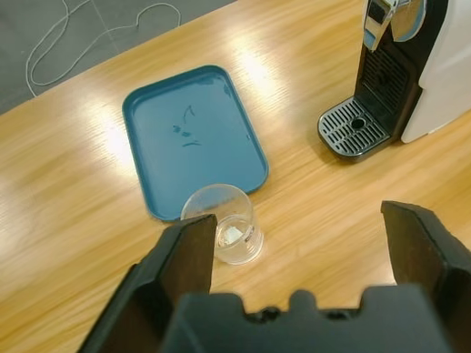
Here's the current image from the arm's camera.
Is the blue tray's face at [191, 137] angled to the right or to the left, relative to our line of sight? Left
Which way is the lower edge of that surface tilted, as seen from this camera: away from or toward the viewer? Toward
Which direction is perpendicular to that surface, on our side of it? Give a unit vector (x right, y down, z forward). (-0.24, -0.50, -0.84)
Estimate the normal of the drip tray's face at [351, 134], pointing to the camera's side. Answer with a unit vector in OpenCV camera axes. (-0.24, -0.48, -0.84)
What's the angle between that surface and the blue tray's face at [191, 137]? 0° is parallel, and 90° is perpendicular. 1°
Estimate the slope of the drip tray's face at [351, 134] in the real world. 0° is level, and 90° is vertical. 1°
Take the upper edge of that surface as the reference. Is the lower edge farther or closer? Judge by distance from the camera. Closer
